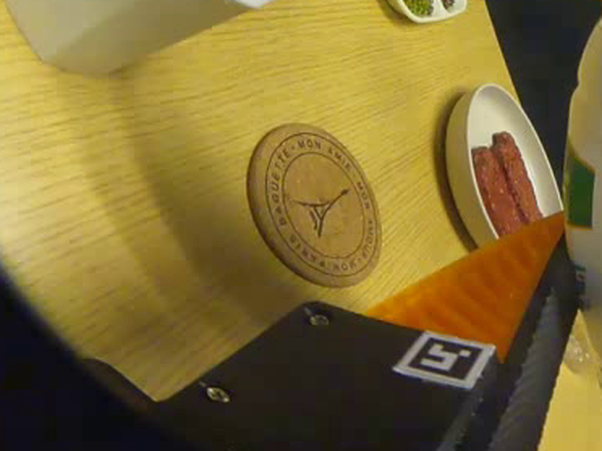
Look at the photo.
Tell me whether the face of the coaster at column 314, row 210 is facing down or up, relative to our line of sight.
up
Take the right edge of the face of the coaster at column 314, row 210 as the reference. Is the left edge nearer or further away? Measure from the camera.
nearer
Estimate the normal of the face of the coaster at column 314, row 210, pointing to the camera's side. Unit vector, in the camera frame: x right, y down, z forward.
[0.61, -0.17, -0.77]
